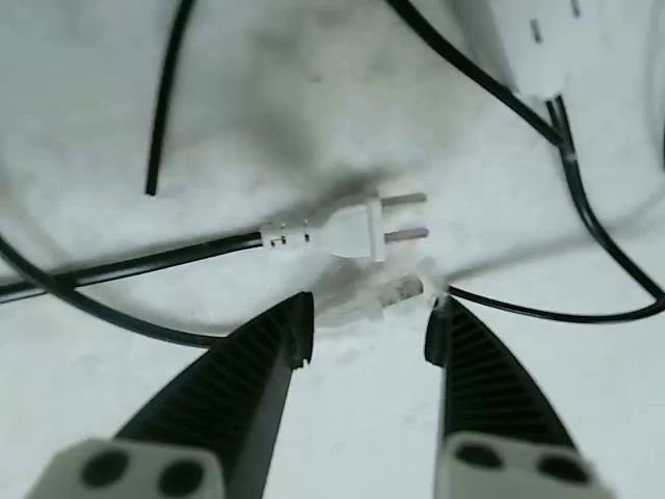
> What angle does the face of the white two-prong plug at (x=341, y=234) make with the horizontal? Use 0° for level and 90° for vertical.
5°
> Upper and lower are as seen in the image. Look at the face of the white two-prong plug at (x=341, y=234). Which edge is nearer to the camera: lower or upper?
upper
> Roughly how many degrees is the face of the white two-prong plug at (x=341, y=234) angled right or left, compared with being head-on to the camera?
16° right
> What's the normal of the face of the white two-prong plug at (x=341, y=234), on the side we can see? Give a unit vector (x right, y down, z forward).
(0.24, 0.40, -0.89)
